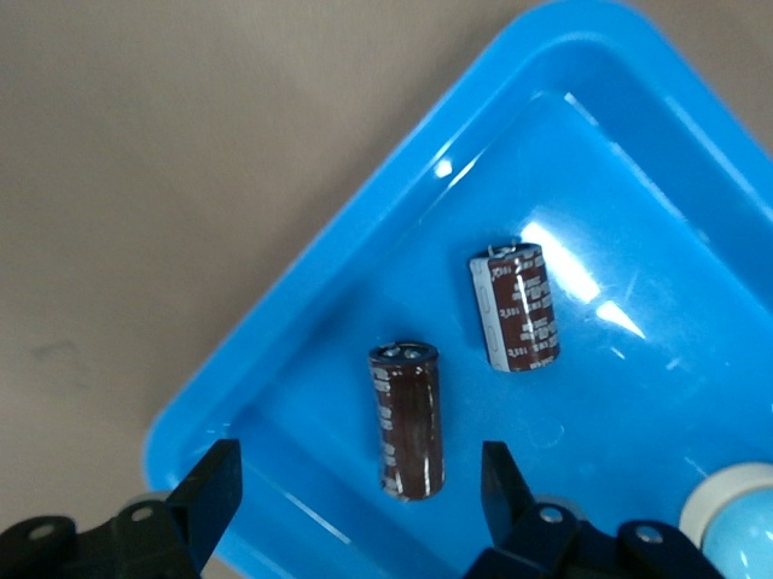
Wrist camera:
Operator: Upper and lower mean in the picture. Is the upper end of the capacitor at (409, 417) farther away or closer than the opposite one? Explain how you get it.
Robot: Ends: upper (401, 341); lower (417, 499)
Axis, lower to upper (right, down, forward): (-0.11, -0.97, -0.20)
Result: closer
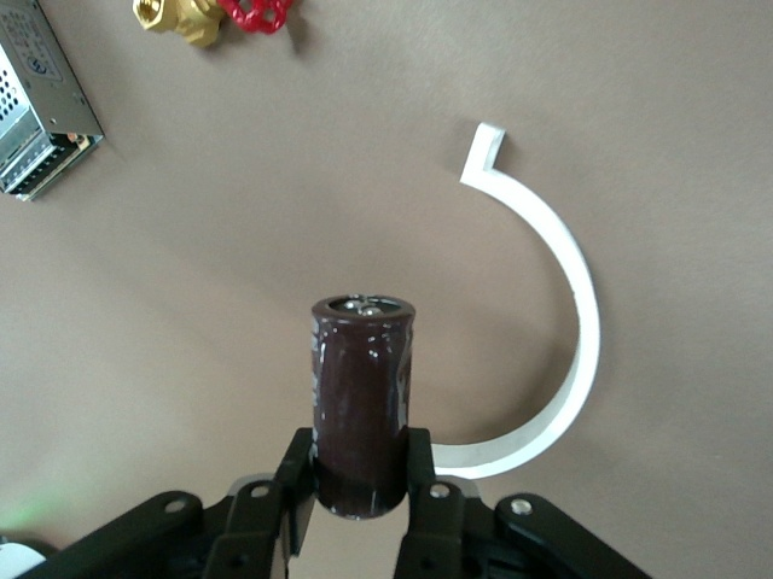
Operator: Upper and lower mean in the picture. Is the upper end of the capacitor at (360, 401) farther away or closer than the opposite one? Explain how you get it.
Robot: Ends: upper (359, 294); lower (361, 518)
Axis, lower to upper (right, down, forward): (0.01, -0.98, -0.22)
Result: closer
